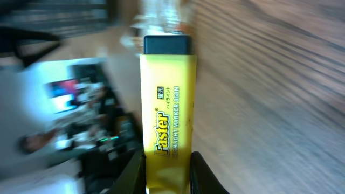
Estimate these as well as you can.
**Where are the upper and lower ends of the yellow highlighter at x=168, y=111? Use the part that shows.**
x=167, y=35 and x=169, y=193

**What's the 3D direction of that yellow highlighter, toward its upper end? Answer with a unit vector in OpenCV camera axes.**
x=-0.01, y=-0.99, z=-0.15

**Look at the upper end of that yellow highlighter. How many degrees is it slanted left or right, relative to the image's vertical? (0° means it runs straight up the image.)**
1° left.

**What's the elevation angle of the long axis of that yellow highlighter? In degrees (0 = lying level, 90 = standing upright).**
8°.

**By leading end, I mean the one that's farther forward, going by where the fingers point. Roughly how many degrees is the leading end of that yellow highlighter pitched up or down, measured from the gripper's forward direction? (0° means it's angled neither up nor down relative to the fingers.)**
74° up.

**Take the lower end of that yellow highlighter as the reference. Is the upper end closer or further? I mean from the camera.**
Closer.

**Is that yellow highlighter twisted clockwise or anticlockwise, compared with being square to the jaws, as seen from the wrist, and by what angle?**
1° anticlockwise.

